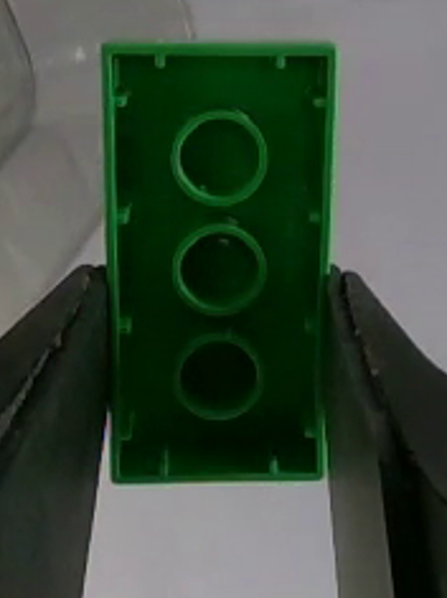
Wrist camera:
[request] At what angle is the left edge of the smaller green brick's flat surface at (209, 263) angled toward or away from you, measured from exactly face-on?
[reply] 4 deg toward.
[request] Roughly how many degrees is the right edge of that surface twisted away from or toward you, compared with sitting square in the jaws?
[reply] 6 deg away.
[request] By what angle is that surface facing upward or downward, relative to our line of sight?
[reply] 14 deg down.
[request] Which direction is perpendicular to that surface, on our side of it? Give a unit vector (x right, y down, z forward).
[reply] [0.07, 0.27, -0.96]
